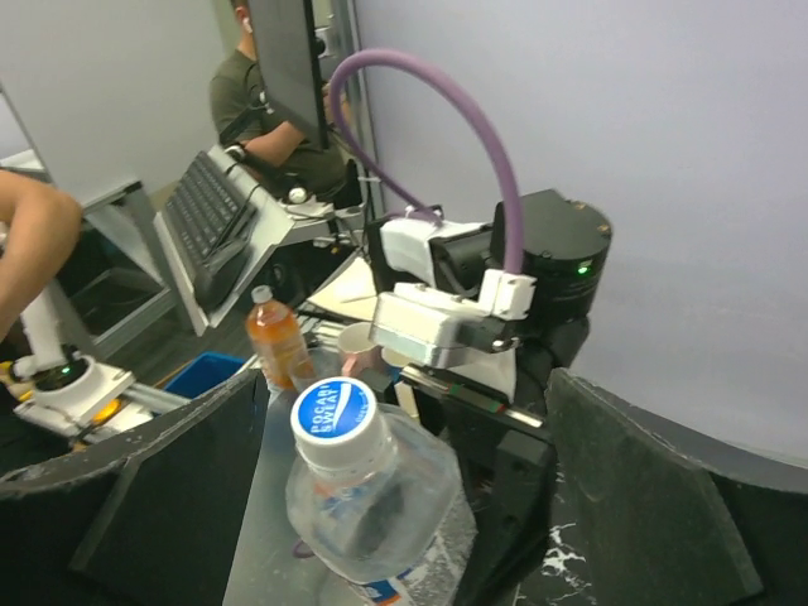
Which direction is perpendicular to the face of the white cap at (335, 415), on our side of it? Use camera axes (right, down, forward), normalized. x=-0.08, y=-0.74, z=-0.67
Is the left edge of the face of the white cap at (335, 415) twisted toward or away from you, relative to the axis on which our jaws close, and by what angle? 4° away from me
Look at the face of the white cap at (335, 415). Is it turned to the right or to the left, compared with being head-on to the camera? to the left
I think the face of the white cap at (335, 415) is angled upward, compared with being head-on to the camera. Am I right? yes
